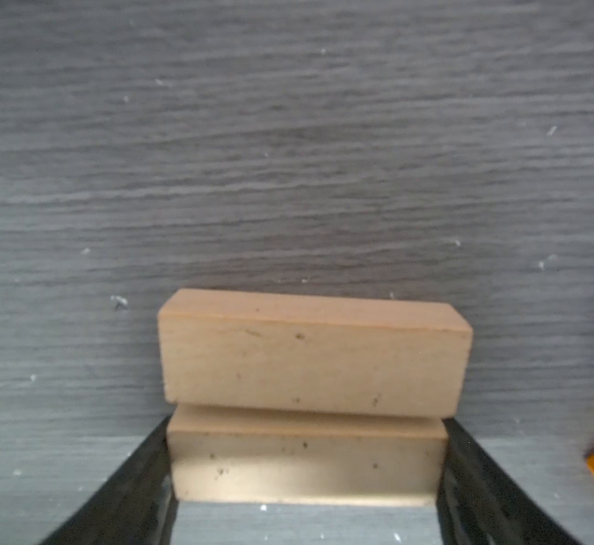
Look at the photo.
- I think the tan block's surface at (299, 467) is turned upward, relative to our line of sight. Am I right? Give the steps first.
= Normal (right, down, forward): x=-0.04, y=0.32, z=-0.95
Result: No.
